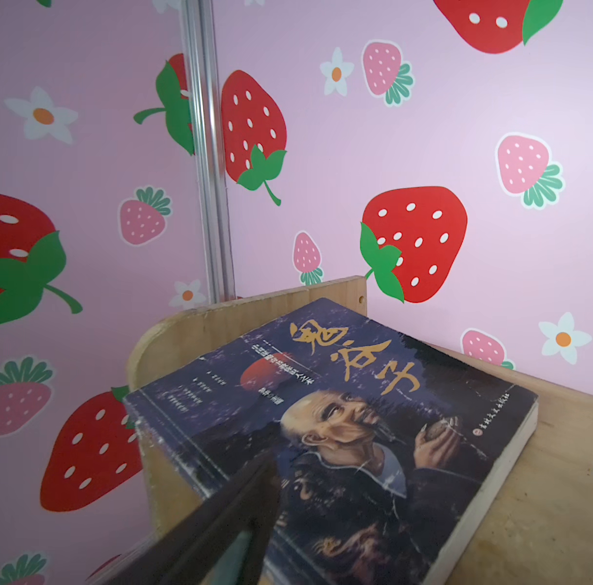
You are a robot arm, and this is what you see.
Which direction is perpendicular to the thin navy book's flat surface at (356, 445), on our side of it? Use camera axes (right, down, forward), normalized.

[-0.10, -0.92, -0.37]

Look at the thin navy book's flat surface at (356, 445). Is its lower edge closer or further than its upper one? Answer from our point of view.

closer

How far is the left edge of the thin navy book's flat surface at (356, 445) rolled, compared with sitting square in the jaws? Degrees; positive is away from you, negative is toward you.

-3

